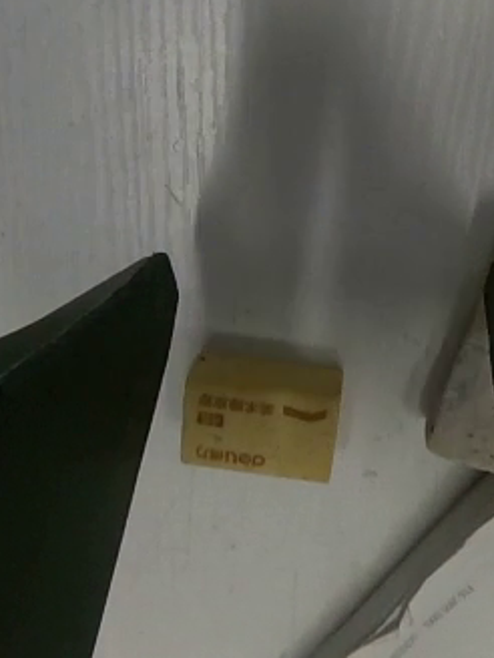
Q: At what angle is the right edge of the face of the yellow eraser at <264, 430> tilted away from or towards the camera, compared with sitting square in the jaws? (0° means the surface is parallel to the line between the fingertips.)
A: towards the camera by 4 deg
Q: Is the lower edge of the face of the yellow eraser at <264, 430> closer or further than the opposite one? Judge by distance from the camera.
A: further
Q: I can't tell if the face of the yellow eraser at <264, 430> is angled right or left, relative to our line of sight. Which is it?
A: left
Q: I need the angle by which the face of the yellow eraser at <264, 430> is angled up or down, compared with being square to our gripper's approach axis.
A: up by 37 deg
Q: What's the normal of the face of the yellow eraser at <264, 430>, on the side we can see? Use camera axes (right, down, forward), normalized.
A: [-0.20, 0.40, -0.89]
